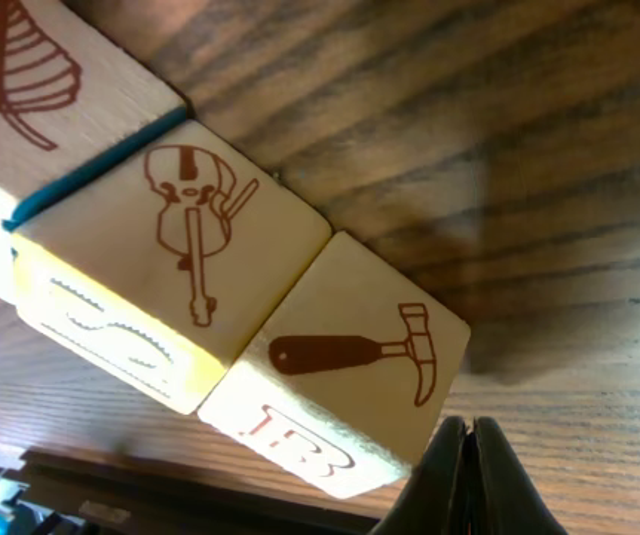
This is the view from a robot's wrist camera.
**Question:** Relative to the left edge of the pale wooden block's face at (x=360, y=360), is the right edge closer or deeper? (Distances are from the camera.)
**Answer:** Deeper.

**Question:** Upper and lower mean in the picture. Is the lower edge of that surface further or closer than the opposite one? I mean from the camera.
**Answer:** Closer.

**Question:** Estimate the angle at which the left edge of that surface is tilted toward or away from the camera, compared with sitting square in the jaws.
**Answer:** 32 deg toward the camera.

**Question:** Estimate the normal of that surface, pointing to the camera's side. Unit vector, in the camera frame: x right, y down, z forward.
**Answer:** x=0.28, y=-0.37, z=-0.89

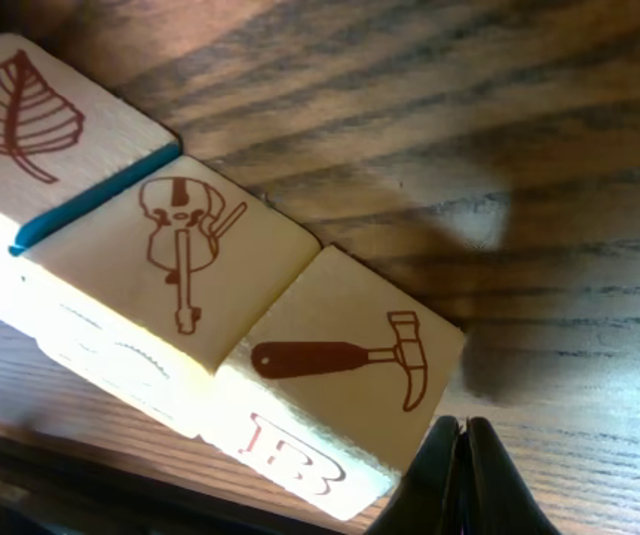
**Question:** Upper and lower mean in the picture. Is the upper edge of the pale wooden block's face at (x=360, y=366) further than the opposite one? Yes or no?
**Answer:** Yes.

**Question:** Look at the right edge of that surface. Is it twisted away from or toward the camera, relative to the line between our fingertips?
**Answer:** Away from the camera.

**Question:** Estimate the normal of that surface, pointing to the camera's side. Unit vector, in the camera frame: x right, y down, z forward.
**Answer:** x=0.21, y=-0.49, z=-0.85

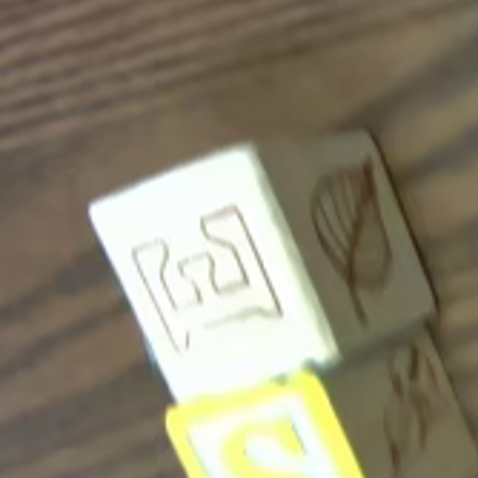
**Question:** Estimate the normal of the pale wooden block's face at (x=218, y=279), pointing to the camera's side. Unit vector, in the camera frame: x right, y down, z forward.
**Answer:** x=-0.61, y=0.18, z=-0.78

